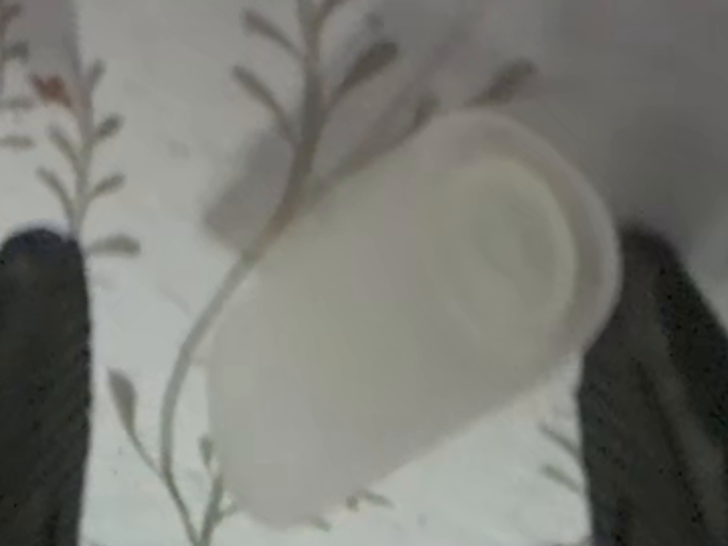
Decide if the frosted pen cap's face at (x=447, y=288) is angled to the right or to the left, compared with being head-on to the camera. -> to the left
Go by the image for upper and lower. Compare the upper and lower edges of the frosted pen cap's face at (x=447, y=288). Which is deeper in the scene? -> the lower edge
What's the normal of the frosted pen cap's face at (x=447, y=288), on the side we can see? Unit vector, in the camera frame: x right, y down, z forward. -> x=-0.47, y=0.54, z=-0.70
